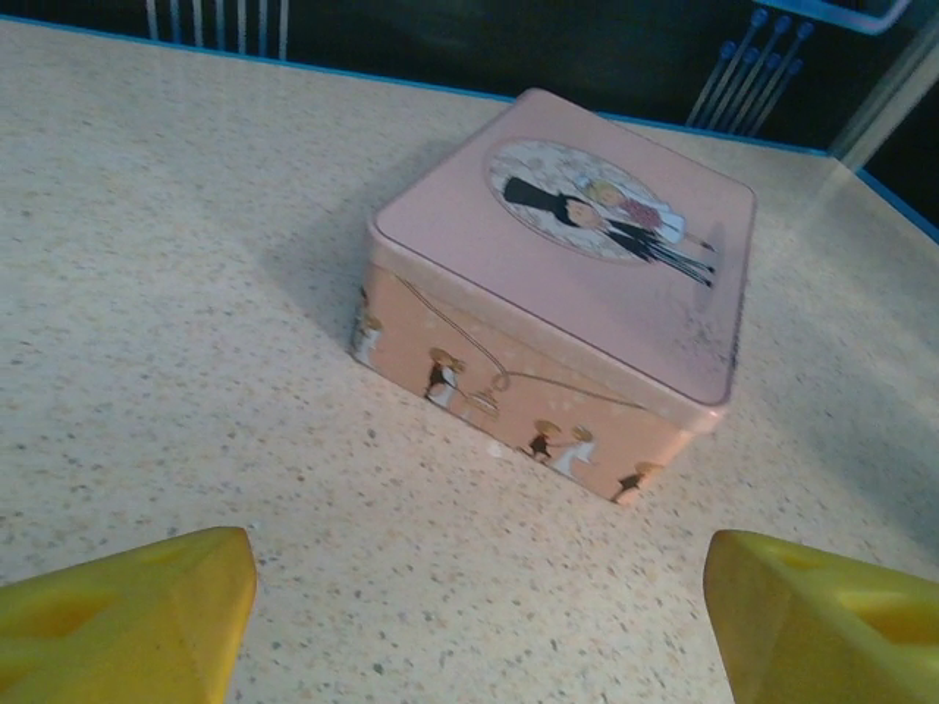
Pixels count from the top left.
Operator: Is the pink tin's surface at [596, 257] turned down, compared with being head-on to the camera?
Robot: nope
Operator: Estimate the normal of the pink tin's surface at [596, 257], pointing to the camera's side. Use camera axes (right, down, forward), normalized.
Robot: x=0.27, y=-0.66, z=-0.71
